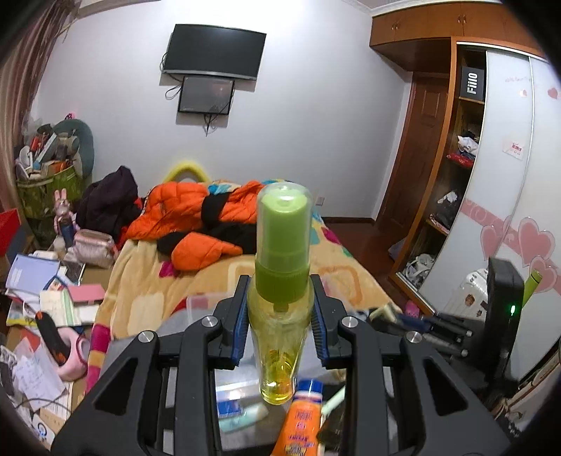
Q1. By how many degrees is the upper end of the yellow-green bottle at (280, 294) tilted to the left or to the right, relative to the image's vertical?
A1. Right by 3°

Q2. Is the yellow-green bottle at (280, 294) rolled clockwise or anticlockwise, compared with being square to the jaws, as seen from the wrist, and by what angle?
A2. Clockwise by 2°

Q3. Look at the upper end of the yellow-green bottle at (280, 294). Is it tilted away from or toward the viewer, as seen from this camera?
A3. Toward

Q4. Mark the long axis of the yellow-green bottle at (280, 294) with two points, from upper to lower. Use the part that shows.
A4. (286, 182) and (273, 404)

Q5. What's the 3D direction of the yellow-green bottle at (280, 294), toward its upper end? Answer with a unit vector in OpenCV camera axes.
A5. x=0.04, y=-0.91, z=-0.41

